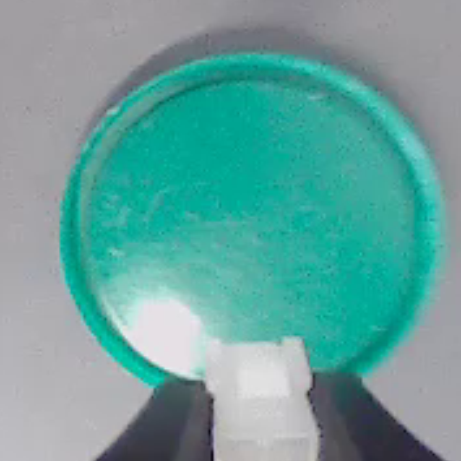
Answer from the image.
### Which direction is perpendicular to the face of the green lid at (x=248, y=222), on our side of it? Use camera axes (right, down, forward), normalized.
x=0.08, y=0.22, z=-0.97

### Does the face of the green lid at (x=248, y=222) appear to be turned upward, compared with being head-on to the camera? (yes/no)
no

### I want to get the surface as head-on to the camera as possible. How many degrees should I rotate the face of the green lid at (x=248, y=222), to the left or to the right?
turn it 6° left

